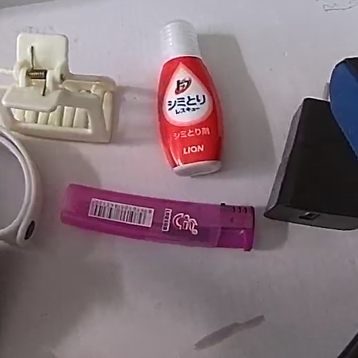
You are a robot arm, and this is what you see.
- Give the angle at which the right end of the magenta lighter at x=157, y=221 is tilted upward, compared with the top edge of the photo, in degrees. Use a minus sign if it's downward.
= -8
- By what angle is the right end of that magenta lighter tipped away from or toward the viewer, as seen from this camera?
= Toward by 4 degrees
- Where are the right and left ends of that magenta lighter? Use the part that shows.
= x=254, y=230 and x=62, y=202
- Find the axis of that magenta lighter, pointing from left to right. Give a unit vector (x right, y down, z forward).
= [0.99, 0.14, -0.04]
